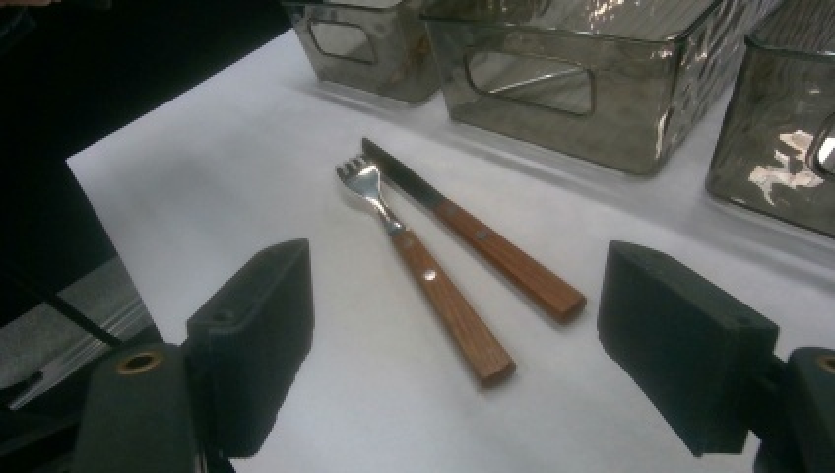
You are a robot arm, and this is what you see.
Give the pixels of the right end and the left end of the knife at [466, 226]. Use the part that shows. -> [577, 315] and [360, 142]
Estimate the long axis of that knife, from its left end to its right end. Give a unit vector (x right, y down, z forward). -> [0.53, 0.50, -0.68]
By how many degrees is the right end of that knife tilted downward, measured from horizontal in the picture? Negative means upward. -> 39
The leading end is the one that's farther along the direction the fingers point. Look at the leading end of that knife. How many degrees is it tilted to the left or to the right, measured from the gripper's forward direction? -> 33° left.
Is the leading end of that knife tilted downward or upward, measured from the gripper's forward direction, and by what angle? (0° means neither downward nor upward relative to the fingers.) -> 18° up.
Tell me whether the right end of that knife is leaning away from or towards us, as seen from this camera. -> Towards.
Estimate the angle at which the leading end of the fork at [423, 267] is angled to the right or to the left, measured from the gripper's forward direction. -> 27° left.
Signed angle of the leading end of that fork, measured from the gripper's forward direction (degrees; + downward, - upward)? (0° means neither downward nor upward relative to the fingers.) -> -22
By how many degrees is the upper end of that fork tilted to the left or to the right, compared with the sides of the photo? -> 35° left.
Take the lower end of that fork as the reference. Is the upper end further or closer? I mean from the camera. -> Further.
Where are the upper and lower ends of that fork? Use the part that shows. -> [348, 159] and [502, 380]
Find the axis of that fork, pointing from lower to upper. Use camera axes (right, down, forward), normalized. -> [-0.43, -0.58, 0.69]
